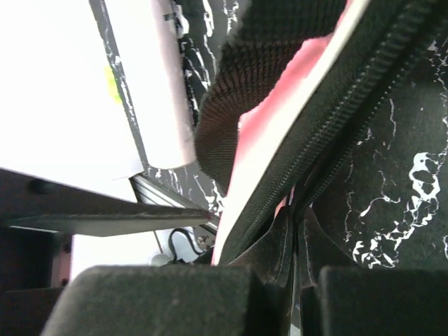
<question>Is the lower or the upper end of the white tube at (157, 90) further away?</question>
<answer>lower</answer>
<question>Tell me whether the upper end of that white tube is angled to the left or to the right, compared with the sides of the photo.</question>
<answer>left</answer>
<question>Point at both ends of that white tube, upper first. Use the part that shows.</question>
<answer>(135, 0) and (176, 167)</answer>
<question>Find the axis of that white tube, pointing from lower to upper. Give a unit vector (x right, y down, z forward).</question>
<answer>[-0.13, -0.86, -0.49]</answer>
